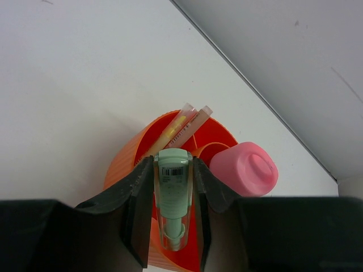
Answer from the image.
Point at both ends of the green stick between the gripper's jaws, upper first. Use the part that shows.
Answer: (173,148) and (173,251)
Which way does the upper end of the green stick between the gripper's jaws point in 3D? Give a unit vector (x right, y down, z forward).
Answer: [0.01, -0.91, -0.41]
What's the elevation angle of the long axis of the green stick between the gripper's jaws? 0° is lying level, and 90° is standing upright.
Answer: 40°
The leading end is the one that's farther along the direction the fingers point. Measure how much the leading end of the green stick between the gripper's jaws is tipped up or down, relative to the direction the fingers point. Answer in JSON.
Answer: {"direction": "up", "degrees": 64}
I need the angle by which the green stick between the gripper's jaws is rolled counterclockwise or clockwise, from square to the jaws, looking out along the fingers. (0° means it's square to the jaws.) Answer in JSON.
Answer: {"direction": "clockwise", "degrees": 2}
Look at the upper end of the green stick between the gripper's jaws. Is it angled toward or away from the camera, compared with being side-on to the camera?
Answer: toward
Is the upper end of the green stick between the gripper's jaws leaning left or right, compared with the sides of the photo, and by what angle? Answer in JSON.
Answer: {"direction": "none", "degrees": 0}
